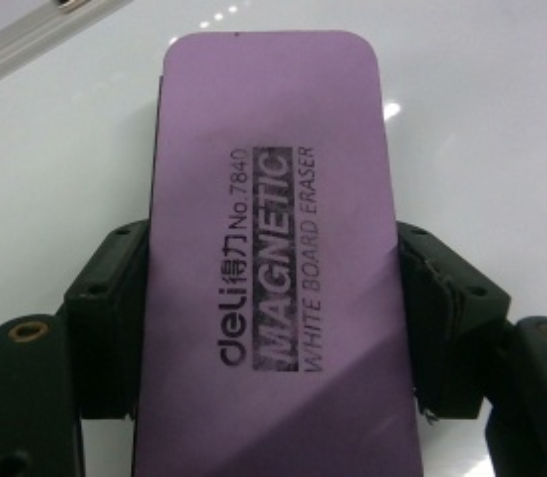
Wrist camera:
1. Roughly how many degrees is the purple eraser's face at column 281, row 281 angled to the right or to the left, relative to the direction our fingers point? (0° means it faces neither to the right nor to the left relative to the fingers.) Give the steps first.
Normal (right, down, forward): [0.09, -0.30, -0.95]
Fingers: [-0.11, -0.30, 0.95]
Result: 1° left
